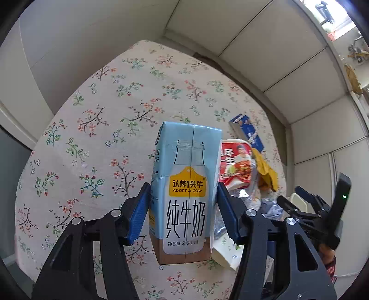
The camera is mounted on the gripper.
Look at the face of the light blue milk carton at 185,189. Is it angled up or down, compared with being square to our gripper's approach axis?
Up.
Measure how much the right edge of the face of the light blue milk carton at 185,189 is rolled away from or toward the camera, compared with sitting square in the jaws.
Away by 11 degrees.
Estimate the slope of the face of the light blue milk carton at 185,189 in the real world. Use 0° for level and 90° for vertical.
17 degrees.
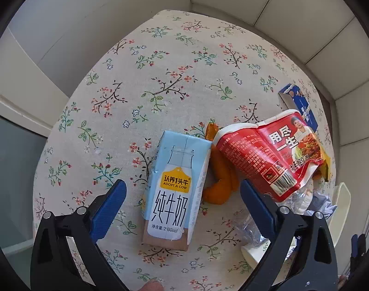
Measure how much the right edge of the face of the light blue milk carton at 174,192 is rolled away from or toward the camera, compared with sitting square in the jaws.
Away by 4 degrees.
